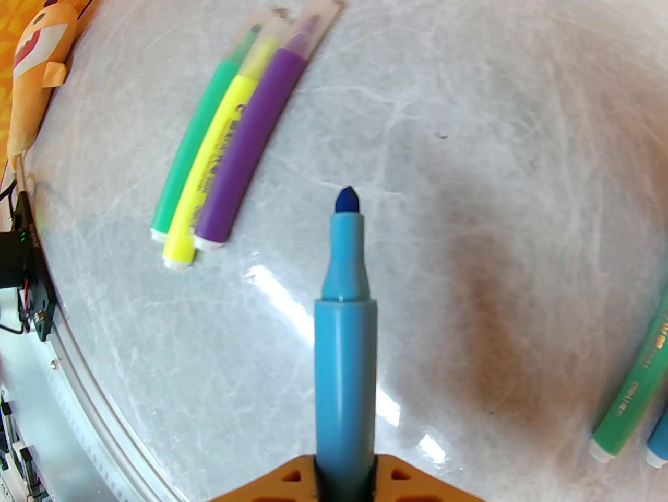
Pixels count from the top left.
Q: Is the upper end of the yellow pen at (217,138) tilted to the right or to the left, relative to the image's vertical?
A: To the right.
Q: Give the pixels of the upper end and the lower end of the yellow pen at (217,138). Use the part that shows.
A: (283,19) and (168,268)
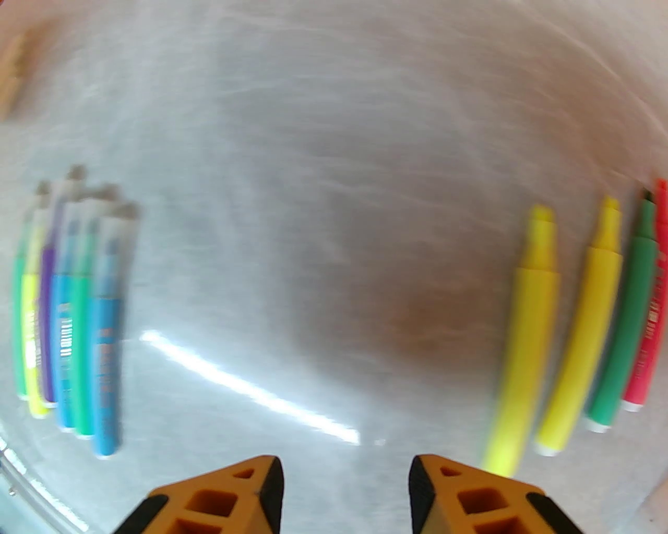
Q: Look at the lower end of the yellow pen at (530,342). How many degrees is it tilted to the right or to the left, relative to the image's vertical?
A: 9° to the left.
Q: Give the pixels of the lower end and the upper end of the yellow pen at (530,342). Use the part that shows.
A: (497,474) and (540,205)
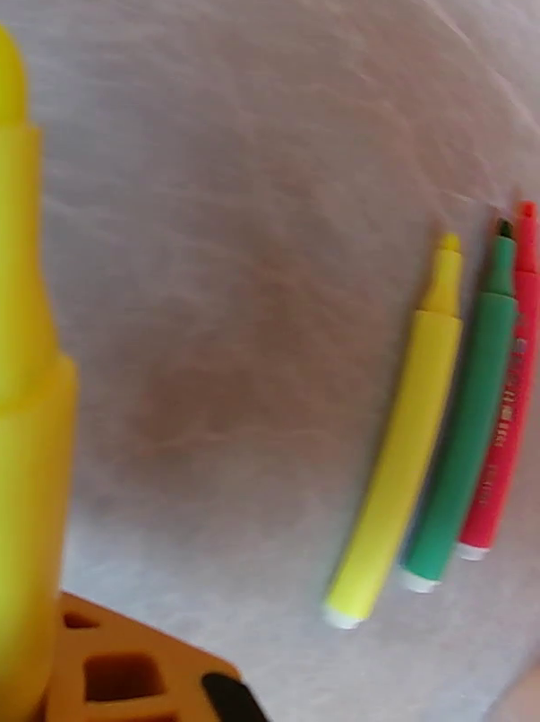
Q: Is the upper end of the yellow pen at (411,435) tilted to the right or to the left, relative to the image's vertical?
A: To the right.
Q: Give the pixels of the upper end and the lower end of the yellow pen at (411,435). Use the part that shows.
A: (449,233) and (338,627)
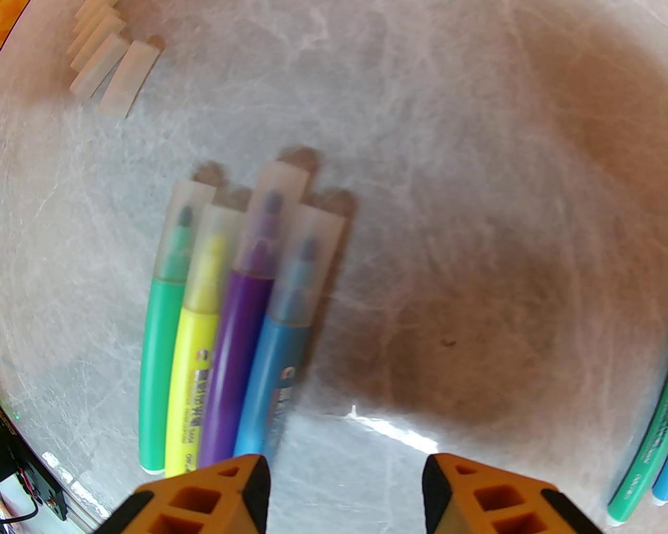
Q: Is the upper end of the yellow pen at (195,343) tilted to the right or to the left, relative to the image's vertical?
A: To the right.
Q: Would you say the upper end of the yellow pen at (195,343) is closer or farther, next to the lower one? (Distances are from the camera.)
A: Closer.
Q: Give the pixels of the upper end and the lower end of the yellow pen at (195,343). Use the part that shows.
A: (226,208) and (179,479)
